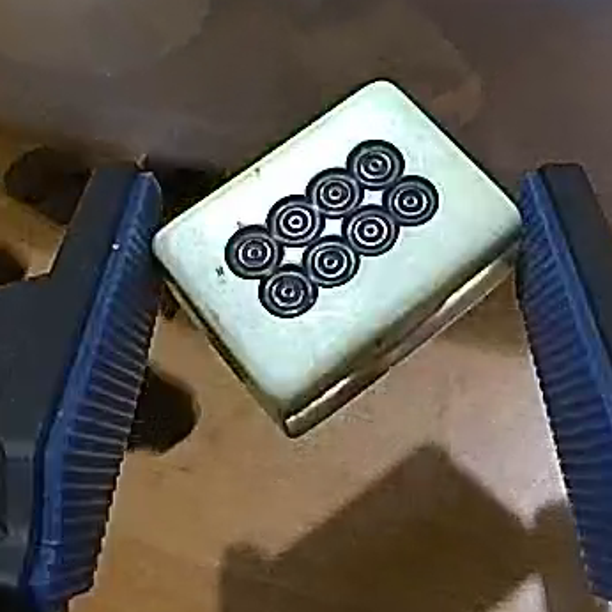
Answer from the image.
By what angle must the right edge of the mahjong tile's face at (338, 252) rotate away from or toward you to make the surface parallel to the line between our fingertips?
Turn it away from me by 4 degrees

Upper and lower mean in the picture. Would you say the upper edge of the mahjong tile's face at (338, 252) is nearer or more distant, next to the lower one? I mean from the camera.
More distant

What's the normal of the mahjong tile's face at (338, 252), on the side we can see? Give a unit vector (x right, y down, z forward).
[-0.08, -0.30, -0.95]

